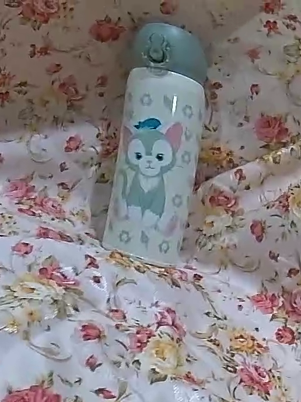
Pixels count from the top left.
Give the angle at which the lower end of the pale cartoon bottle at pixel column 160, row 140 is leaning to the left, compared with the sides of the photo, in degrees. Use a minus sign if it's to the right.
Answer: 9
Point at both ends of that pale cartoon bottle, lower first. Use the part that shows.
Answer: column 135, row 256 and column 173, row 25
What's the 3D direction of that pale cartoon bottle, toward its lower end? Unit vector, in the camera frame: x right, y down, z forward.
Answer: (-0.26, 0.97, 0.03)
